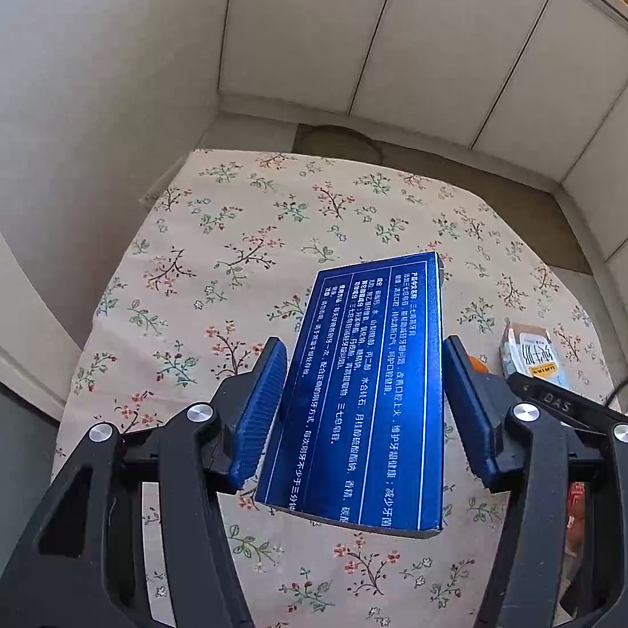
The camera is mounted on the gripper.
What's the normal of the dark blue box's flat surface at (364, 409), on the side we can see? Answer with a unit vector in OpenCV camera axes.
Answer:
[-0.43, -0.69, -0.58]
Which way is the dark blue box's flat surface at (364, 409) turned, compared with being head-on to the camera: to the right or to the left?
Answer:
left
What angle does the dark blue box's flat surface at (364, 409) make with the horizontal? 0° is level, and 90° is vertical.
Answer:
40°
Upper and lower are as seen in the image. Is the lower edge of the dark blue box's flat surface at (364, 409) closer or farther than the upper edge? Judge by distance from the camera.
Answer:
closer
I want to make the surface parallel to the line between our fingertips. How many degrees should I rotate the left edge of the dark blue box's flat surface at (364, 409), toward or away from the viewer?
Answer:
turn it 21° toward the viewer
